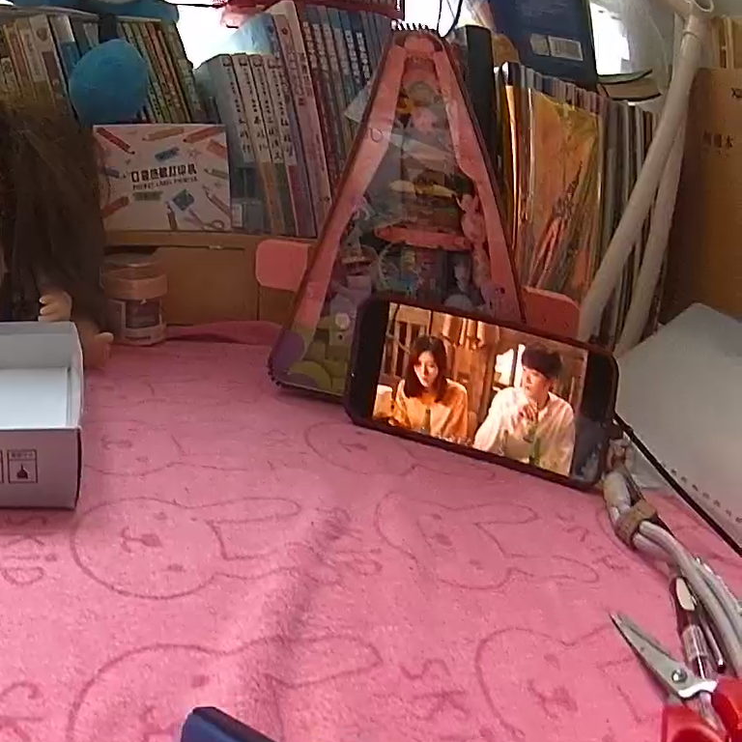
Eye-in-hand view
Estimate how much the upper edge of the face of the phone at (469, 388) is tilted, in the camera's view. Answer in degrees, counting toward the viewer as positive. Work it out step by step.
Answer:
Normal (right, down, forward): x=-0.20, y=-0.13, z=-0.97
Result: -7
